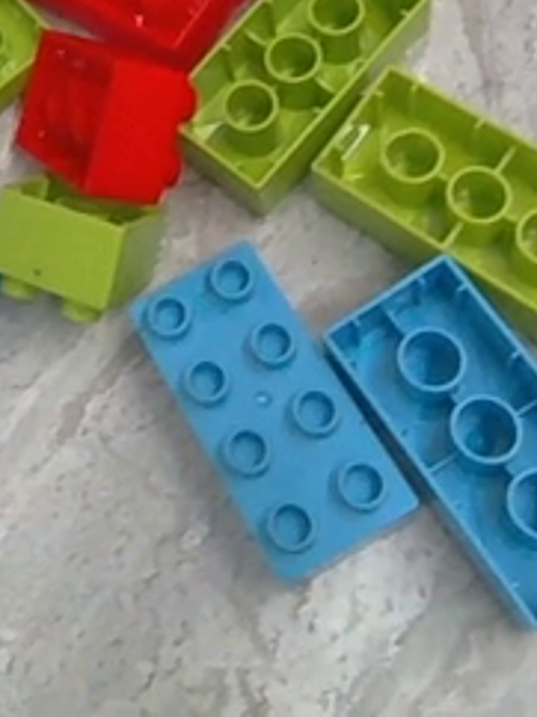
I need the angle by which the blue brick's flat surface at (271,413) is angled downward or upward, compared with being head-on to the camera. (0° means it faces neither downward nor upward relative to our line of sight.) 10° up.
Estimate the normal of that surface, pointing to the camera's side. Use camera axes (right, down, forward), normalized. x=-0.13, y=-0.22, z=-0.97
